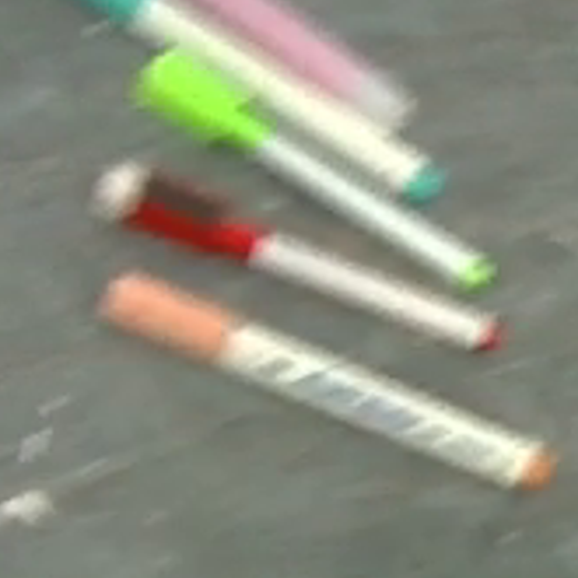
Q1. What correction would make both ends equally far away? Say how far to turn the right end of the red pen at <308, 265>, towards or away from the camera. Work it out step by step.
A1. Ends: right <497, 343>; left <99, 179>
Axis, left to right (right, down, forward): (0.92, 0.37, 0.15)
Result: turn it 9° towards the camera

